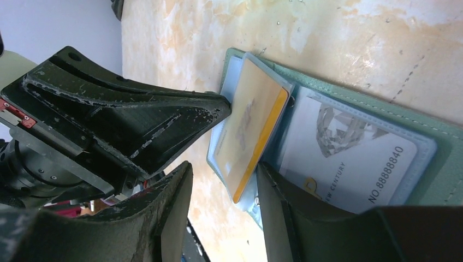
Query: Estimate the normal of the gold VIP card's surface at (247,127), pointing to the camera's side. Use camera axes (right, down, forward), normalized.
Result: (-0.89, -0.06, -0.45)
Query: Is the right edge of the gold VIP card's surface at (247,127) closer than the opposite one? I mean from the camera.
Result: Yes
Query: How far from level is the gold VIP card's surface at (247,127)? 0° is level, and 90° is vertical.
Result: 11°
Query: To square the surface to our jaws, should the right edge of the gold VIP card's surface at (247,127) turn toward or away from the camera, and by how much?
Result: Turn it 63° away from the camera
